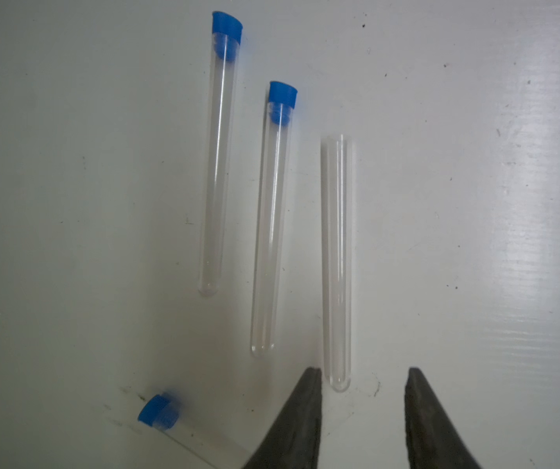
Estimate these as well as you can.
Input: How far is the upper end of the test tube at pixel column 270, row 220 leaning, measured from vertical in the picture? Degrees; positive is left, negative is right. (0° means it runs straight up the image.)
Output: -4
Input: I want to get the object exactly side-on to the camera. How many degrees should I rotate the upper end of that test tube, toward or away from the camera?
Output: turn it 5° away from the camera
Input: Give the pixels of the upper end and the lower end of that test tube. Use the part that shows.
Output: column 279, row 82 and column 260, row 357
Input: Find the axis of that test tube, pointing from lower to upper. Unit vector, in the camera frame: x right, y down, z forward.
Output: x=0.07, y=-0.99, z=-0.11
